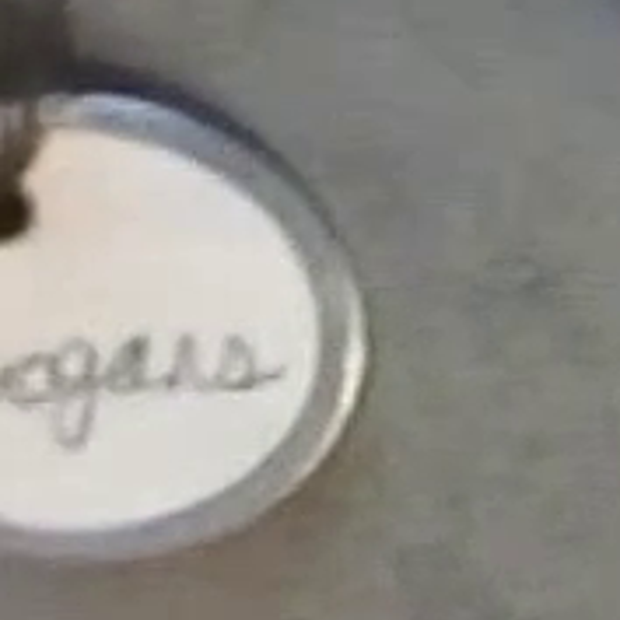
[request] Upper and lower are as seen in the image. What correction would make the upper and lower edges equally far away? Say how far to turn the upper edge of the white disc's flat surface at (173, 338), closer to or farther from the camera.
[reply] Turn it 23 degrees farther from the camera
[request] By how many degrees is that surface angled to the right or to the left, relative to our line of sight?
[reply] 29 degrees left
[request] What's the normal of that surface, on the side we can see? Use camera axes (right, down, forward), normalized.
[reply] [-0.42, 0.35, -0.84]
